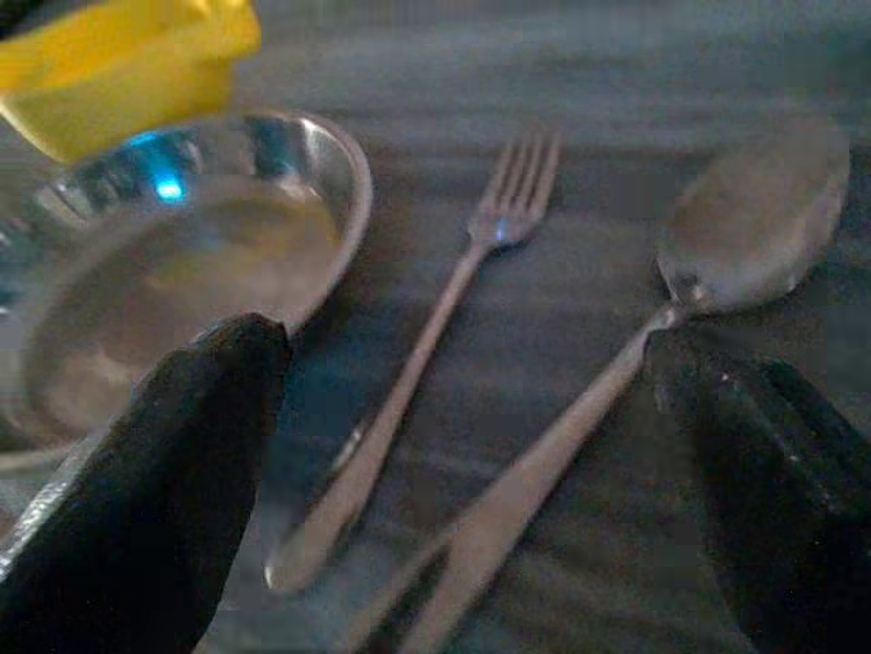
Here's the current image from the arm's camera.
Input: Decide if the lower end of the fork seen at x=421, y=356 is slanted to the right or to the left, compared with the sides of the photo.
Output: to the left
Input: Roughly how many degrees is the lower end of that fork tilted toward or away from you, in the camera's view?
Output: 32 deg toward me
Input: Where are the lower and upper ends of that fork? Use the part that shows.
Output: x=285, y=596 and x=549, y=131
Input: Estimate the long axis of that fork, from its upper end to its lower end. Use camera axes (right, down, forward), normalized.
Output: (-0.44, 0.76, -0.48)
